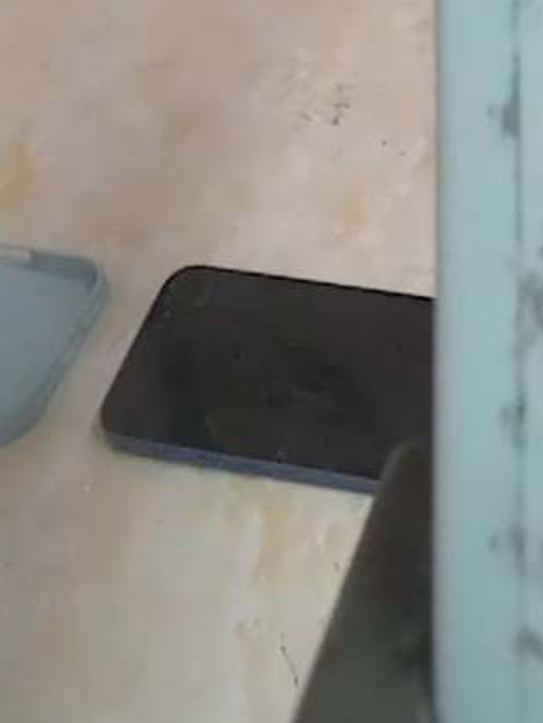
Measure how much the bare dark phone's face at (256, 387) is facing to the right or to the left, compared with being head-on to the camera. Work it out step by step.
Normal (right, down, forward): (-0.21, -0.58, -0.78)
Result: left by 16 deg
